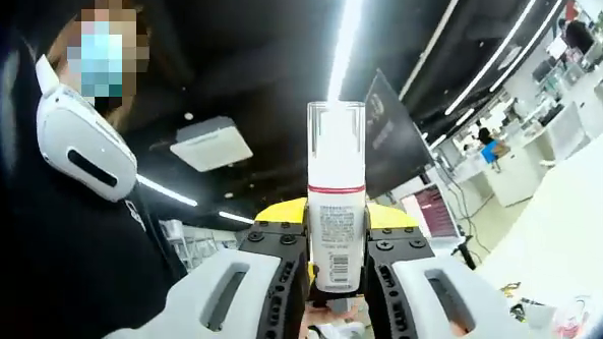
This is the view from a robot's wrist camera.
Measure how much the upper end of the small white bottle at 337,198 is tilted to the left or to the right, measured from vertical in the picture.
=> 0°
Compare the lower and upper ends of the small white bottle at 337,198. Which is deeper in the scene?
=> Lower
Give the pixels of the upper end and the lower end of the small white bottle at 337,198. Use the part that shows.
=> 336,102 and 338,292
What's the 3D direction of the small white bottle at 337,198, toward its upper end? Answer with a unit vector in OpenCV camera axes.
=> [-0.02, -0.98, -0.21]
